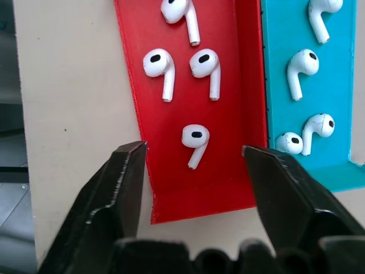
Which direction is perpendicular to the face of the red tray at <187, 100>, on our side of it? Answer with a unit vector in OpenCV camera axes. [0.05, 0.23, -0.97]
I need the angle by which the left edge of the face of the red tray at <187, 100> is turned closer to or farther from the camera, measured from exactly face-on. 4 degrees closer.
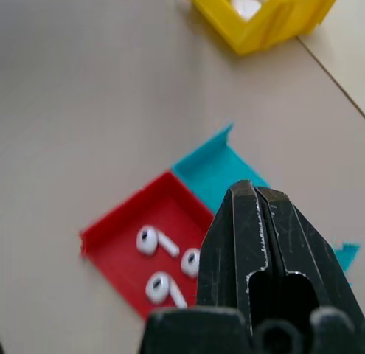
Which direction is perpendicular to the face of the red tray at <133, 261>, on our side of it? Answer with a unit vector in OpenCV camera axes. [0.16, -0.42, -0.90]
